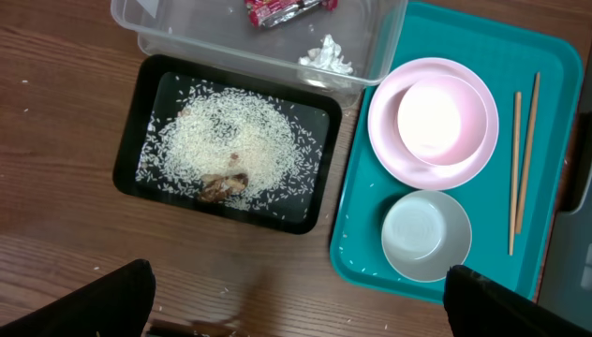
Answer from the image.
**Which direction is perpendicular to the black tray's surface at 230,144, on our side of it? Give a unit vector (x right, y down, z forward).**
x=0.04, y=-0.02, z=-1.00

